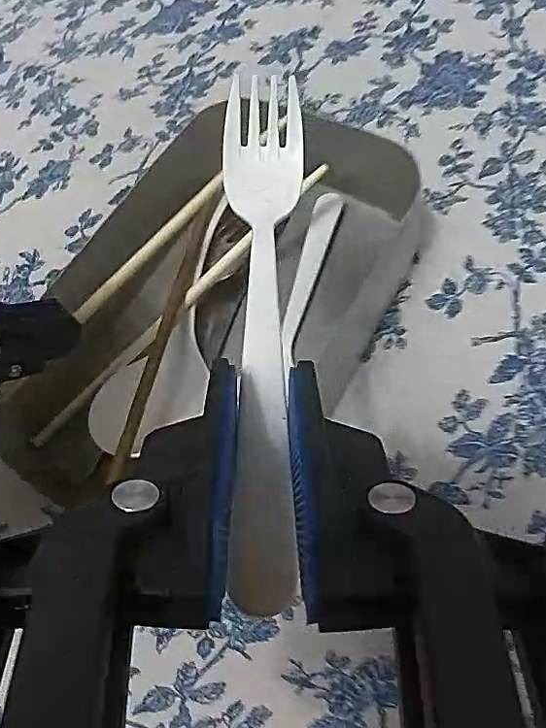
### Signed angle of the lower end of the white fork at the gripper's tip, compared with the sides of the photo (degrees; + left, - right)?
0

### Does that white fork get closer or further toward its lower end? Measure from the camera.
closer

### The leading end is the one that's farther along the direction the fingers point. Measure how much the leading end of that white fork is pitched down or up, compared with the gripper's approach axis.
up by 27 deg

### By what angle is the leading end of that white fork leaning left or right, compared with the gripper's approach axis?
0 deg

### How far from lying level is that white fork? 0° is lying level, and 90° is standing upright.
12 deg

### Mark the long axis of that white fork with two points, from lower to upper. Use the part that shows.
(265, 615) and (263, 76)

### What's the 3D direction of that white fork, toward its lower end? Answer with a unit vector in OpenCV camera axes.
[0.01, 0.82, -0.58]

